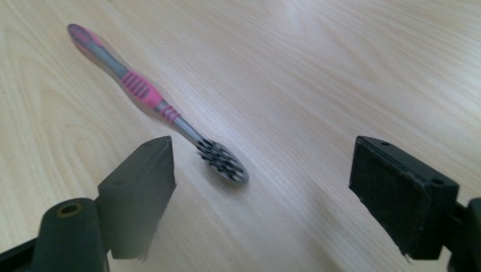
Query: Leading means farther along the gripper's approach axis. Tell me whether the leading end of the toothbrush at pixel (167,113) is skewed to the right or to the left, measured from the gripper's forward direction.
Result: To the left.
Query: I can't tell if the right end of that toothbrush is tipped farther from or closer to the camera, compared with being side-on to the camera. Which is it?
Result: Closer to the camera.
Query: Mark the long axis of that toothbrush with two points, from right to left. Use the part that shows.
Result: (246,181) and (67,26)
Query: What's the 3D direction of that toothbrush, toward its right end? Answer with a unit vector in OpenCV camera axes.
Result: [0.74, 0.60, -0.30]
